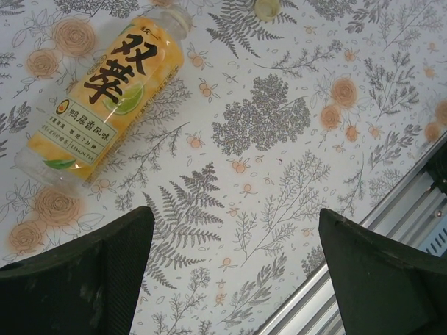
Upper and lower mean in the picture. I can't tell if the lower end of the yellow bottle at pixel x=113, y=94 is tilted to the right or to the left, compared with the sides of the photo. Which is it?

to the left

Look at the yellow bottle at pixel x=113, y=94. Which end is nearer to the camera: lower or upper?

the lower end

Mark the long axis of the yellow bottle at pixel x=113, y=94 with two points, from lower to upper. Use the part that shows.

x=44, y=184 and x=182, y=7

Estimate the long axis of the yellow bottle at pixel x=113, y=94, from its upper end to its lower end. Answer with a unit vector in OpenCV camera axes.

x=-0.54, y=0.82, z=-0.18

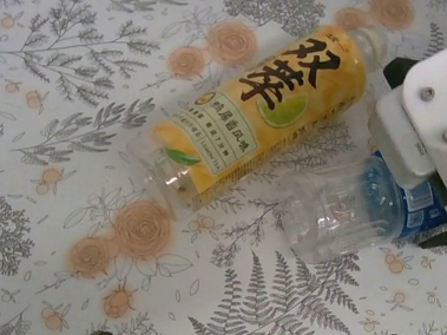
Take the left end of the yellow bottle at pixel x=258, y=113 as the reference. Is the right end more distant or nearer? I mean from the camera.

more distant

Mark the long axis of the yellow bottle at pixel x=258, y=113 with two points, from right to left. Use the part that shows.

x=379, y=33 and x=149, y=185

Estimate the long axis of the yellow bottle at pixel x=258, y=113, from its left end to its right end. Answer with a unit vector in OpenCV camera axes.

x=0.80, y=-0.53, z=0.29

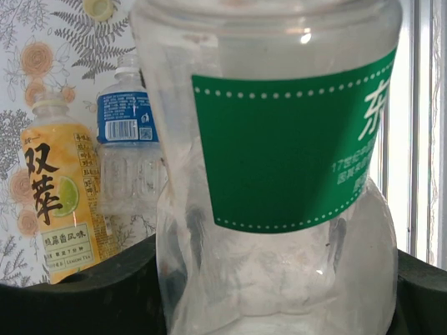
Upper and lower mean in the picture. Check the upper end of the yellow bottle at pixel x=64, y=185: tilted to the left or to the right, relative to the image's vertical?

to the left

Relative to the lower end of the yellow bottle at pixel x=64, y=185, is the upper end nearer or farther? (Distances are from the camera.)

farther

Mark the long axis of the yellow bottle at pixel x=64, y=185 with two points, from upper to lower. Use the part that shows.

x=43, y=92 and x=84, y=273

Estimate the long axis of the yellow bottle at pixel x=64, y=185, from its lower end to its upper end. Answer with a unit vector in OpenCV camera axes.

x=-0.24, y=-0.96, z=0.11

